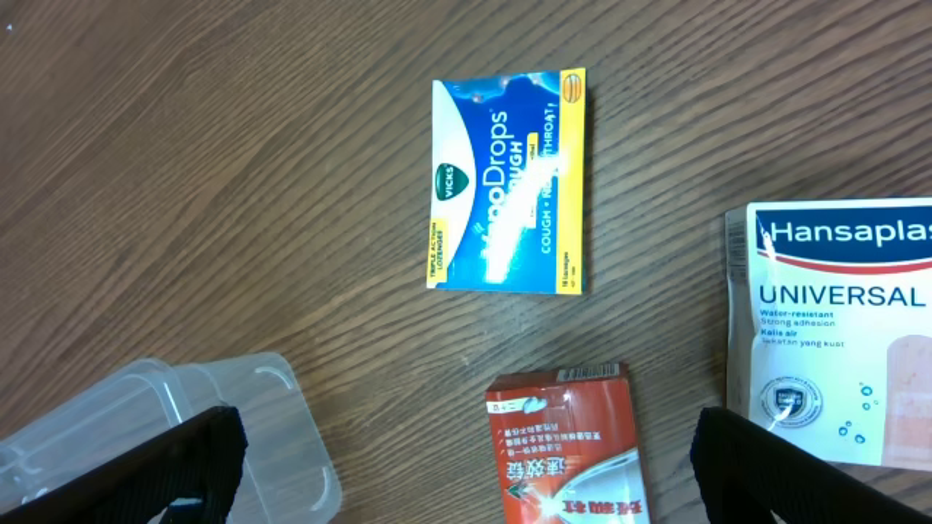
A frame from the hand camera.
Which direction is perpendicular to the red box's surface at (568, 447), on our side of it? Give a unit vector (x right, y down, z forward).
(-0.29, 0.00, -0.96)

